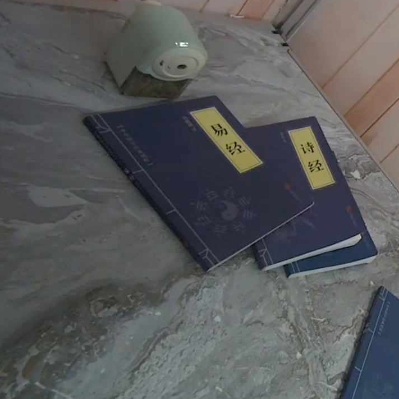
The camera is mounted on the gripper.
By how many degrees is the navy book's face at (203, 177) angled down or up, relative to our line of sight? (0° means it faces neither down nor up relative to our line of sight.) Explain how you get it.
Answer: Normal (right, down, forward): x=0.27, y=-0.53, z=-0.80
Result: 36° up.
